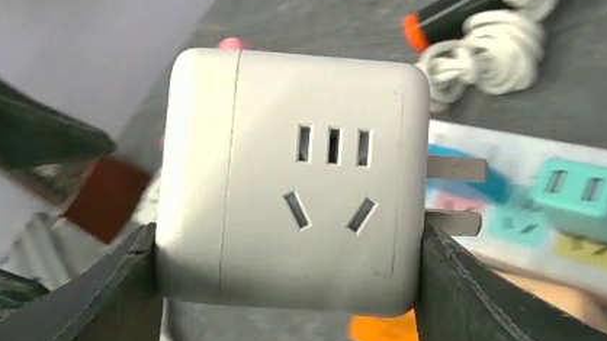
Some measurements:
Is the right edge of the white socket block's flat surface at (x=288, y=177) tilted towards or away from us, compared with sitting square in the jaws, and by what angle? 0°
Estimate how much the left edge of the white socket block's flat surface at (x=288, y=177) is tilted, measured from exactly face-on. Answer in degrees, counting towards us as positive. -1
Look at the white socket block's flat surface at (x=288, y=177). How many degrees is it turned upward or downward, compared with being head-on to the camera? 4° upward
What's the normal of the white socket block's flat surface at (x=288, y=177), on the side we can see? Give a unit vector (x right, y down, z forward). (0.01, -0.09, -1.00)
